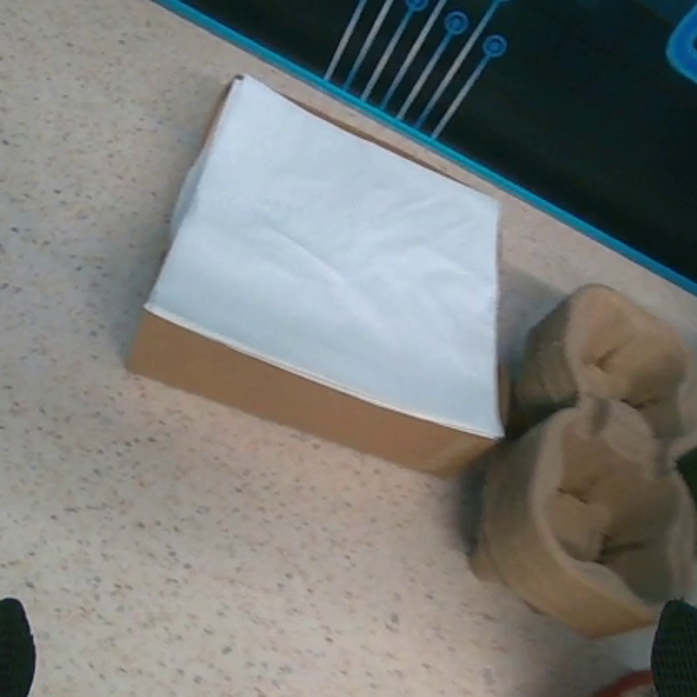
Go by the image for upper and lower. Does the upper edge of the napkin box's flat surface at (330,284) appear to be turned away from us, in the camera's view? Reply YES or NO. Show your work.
Normal (right, down, forward): [0.41, -0.52, -0.75]
Result: YES
